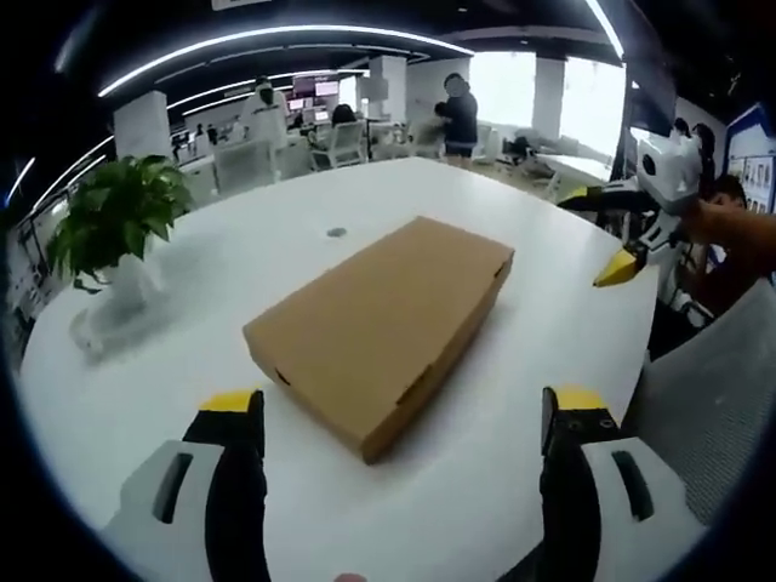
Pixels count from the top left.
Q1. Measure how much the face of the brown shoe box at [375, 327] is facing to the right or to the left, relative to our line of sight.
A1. 4 degrees left

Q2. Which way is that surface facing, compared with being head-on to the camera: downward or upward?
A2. up

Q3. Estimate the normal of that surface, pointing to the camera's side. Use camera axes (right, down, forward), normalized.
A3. [-0.01, -0.75, -0.66]

